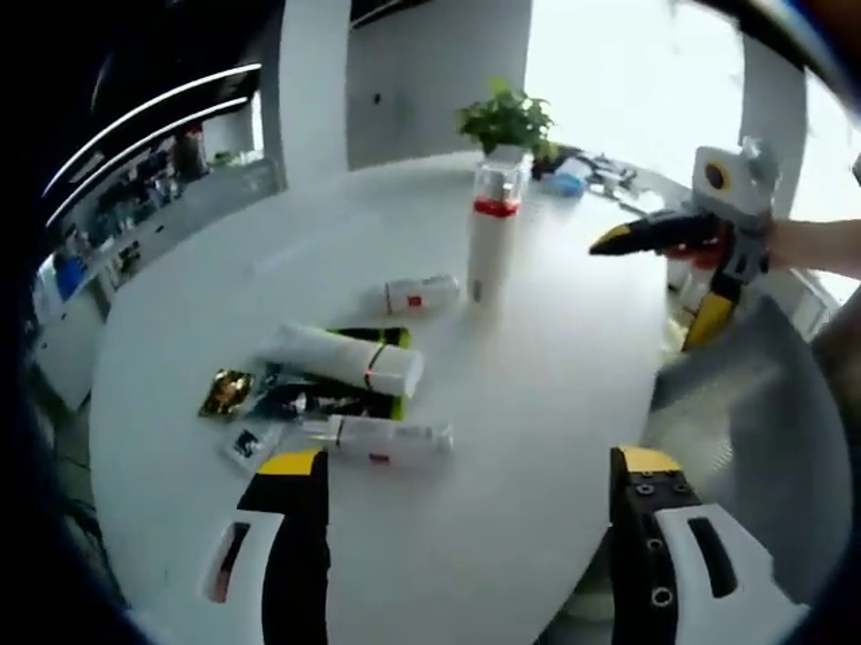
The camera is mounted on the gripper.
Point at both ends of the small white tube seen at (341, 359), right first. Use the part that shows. (421, 378) and (262, 336)
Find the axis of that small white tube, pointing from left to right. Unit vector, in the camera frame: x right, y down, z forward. [0.93, 0.15, -0.33]
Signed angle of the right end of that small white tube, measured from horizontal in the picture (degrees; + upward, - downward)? -15
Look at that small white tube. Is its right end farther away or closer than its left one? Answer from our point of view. closer
